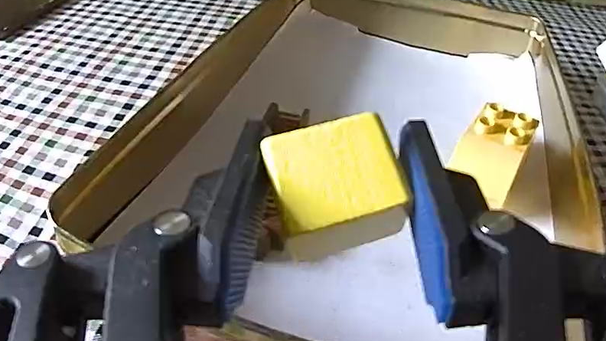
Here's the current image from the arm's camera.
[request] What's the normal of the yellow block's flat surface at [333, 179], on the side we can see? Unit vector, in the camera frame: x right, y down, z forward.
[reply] [-0.09, -0.31, -0.95]
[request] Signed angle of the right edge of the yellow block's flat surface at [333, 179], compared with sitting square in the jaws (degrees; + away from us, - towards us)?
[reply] -2
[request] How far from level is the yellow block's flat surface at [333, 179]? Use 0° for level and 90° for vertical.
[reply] 30°
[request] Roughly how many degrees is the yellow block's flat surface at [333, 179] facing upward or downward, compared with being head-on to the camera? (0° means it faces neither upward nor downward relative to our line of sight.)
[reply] upward by 17°
